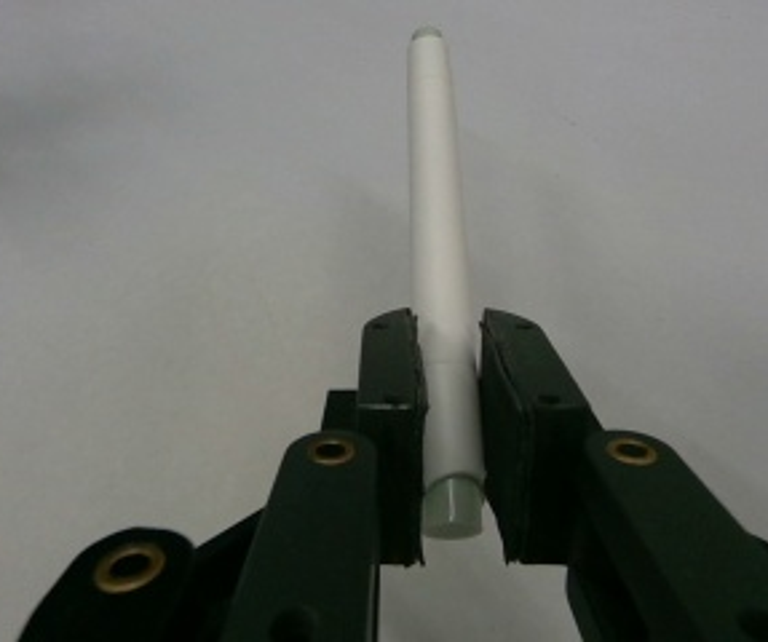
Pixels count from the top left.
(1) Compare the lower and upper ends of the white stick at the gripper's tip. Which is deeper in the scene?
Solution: Upper.
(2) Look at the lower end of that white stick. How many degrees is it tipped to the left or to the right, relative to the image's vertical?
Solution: 3 degrees right.
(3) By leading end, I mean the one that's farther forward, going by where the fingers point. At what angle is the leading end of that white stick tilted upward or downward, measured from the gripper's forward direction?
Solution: 40 degrees up.
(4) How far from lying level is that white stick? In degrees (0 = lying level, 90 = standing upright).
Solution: 7 degrees.
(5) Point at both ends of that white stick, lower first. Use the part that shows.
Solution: 457,539 and 427,27
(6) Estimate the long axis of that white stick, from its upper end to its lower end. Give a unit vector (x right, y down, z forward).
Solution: (-0.01, 0.84, -0.54)
